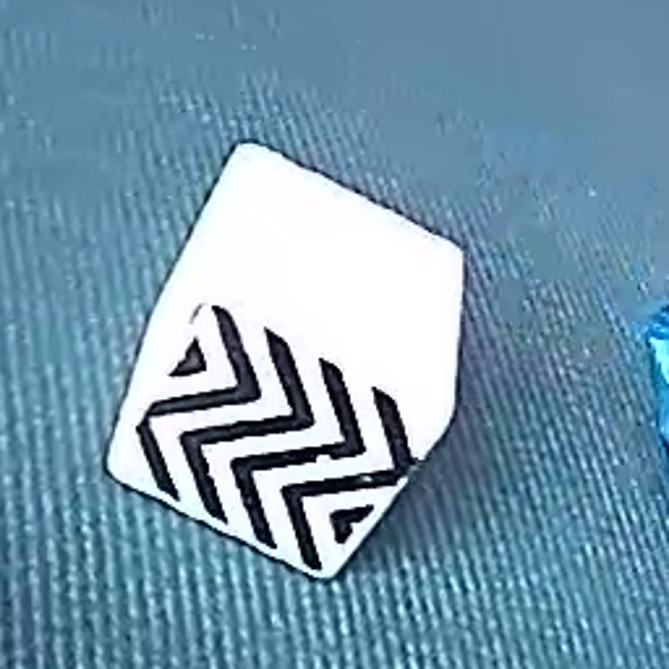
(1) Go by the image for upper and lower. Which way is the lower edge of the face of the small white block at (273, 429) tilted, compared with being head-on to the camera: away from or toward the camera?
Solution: Away.
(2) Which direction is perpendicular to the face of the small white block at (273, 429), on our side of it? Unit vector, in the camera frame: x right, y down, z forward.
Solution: x=-0.13, y=0.60, z=-0.79
